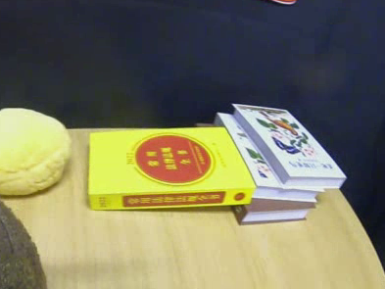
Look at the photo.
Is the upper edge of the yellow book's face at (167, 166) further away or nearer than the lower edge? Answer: further away
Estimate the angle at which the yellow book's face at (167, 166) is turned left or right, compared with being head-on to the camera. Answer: right by 4°
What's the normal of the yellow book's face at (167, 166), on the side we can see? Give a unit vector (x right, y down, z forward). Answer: (0.09, -0.79, -0.60)
